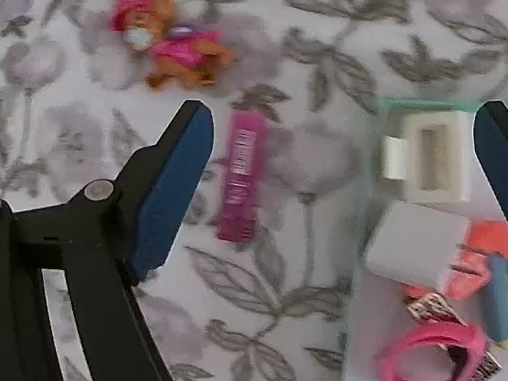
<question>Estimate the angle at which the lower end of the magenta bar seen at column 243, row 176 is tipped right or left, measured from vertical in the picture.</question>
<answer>6° left</answer>
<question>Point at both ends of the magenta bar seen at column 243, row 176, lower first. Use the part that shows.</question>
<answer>column 236, row 243 and column 251, row 110</answer>
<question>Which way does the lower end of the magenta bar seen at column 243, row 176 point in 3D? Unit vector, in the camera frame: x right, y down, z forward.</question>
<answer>x=-0.12, y=0.99, z=0.01</answer>
